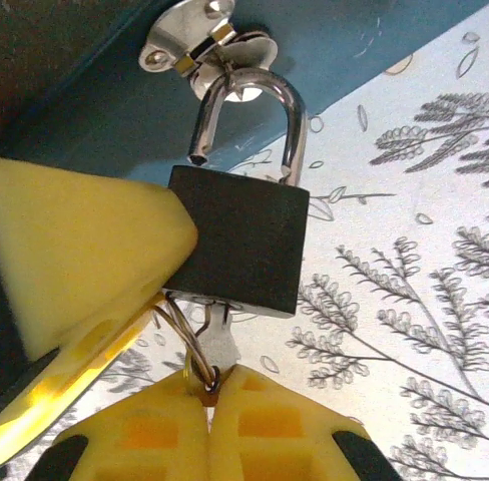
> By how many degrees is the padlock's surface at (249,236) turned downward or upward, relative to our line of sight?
upward by 15 degrees
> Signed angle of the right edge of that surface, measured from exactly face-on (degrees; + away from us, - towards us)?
12
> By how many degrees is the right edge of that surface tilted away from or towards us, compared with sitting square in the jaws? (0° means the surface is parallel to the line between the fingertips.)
away from us by 5 degrees
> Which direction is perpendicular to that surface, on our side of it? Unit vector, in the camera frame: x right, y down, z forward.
x=0.18, y=-0.24, z=-0.95
